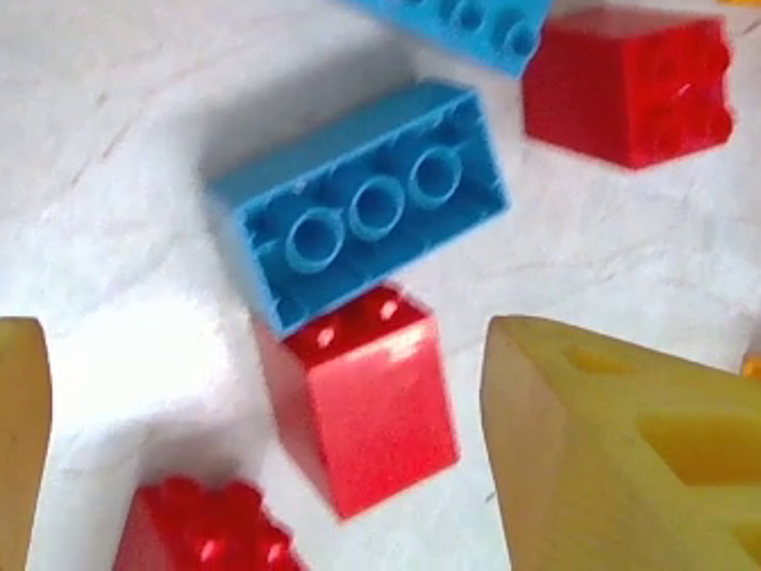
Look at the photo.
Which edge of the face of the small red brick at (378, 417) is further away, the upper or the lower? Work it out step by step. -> Normal (right, down, forward): [0.48, 0.34, -0.81]
Result: lower
